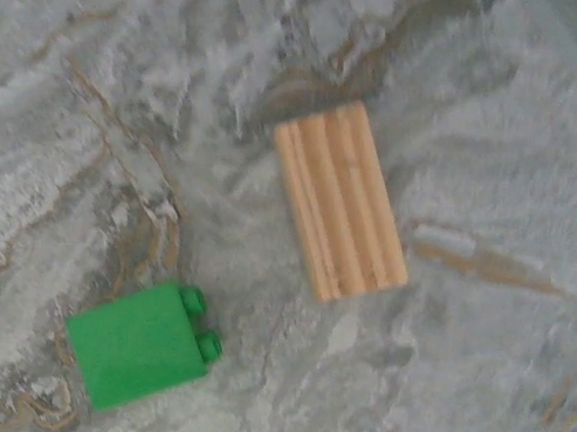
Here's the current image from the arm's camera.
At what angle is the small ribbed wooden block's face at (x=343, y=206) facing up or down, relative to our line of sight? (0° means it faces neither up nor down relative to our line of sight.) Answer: 11 degrees up
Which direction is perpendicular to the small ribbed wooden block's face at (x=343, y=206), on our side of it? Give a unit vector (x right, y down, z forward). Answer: (0.06, -0.18, -0.98)
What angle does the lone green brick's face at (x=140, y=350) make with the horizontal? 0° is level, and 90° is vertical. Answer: 1 degree
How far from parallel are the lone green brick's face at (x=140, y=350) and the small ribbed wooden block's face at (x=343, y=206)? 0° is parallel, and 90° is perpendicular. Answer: 1 degree
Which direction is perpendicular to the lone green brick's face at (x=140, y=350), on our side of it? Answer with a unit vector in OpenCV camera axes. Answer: (0.08, -0.18, -0.98)
